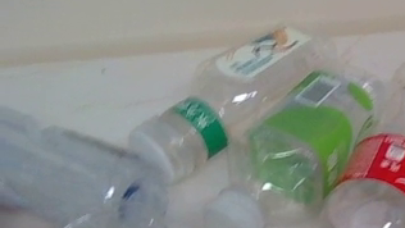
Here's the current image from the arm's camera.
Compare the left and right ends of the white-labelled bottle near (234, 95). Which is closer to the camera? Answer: the left end
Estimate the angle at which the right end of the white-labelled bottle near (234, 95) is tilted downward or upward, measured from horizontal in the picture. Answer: upward by 40°
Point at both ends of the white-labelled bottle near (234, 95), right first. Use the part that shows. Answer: (318, 25) and (150, 167)
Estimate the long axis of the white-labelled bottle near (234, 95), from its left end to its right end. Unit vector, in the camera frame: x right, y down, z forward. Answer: (0.70, -0.61, 0.38)
